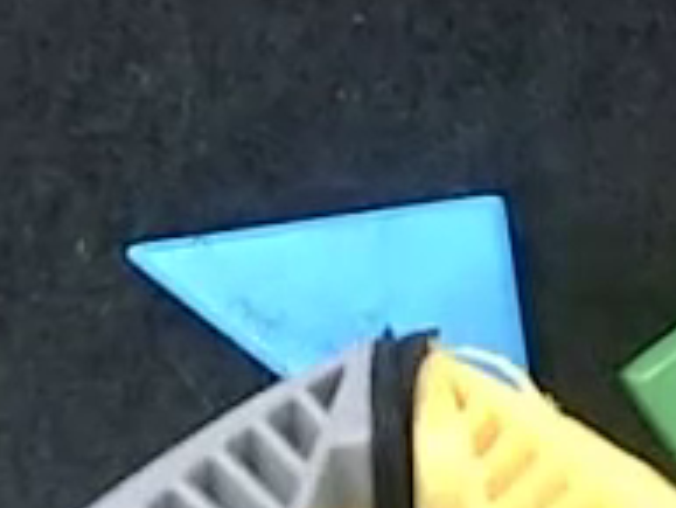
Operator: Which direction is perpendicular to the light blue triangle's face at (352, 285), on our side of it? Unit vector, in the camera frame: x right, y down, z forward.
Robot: (-0.18, -0.02, -0.98)
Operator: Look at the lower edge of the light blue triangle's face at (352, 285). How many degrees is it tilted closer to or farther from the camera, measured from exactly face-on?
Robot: 0 degrees.
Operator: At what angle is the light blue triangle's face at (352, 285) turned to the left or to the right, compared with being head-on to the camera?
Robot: Left by 10 degrees.
